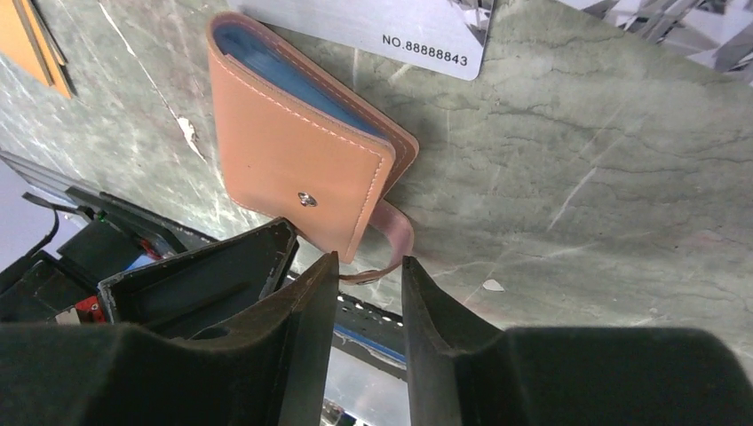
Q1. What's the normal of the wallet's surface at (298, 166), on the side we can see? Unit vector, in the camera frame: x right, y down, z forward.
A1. x=-0.44, y=0.75, z=-0.49

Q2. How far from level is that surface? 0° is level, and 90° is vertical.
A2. 4°

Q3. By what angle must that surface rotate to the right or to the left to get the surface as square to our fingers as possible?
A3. turn it 26° to the right

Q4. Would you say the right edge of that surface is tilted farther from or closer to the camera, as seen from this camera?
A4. closer to the camera

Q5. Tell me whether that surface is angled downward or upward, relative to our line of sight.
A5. downward

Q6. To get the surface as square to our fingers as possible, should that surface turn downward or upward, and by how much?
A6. turn it 6° upward

